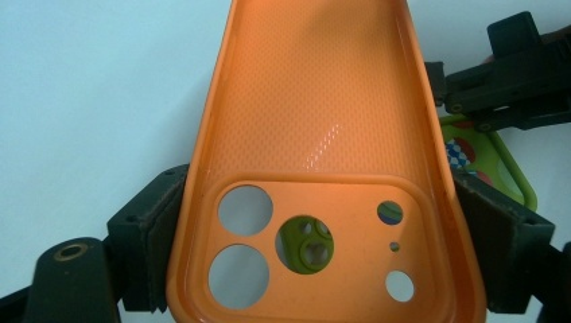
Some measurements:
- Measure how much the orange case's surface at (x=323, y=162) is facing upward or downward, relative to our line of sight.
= up by 26°
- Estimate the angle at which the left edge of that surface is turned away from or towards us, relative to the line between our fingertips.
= 0°
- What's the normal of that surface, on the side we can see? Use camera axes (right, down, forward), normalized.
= (0.00, -0.43, -0.90)
